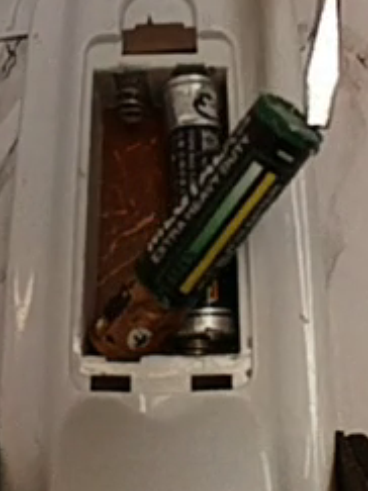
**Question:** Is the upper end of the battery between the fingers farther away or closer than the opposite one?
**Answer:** closer

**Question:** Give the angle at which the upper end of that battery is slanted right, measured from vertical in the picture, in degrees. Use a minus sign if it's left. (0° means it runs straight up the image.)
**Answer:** 37

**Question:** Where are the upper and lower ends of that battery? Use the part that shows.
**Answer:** 296,108 and 109,359

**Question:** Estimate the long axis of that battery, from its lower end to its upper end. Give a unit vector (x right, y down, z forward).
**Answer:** (0.56, -0.76, -0.32)

